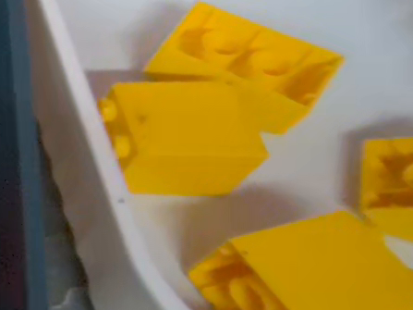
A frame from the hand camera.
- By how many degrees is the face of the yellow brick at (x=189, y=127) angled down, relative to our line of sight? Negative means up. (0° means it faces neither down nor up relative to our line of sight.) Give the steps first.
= Normal (right, down, forward): [0.36, -0.49, -0.79]
Result: -33
